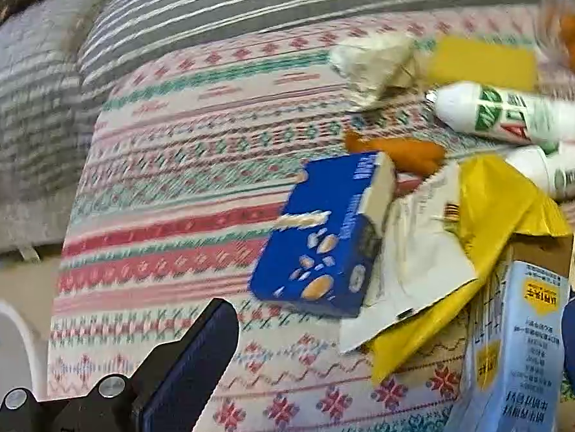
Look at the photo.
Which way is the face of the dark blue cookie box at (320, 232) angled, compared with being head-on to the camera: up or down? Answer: up
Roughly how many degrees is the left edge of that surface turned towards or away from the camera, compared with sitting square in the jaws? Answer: 24° away
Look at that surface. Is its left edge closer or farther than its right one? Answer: farther
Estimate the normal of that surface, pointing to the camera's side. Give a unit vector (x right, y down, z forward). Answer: [-0.58, -0.54, -0.60]
